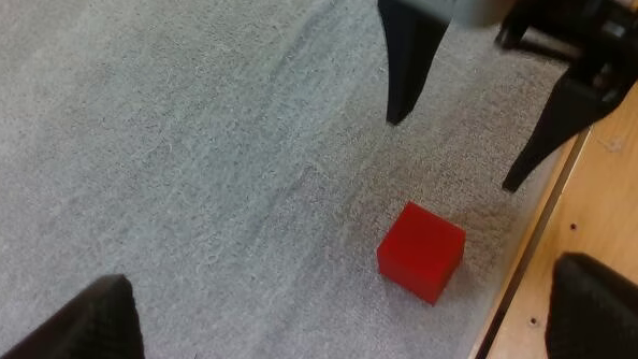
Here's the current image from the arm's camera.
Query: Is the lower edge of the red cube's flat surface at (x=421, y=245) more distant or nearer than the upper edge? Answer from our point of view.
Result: Nearer.
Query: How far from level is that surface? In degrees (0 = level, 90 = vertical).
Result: 1°.
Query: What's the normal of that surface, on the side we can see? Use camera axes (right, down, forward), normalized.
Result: [-0.11, -0.44, -0.89]
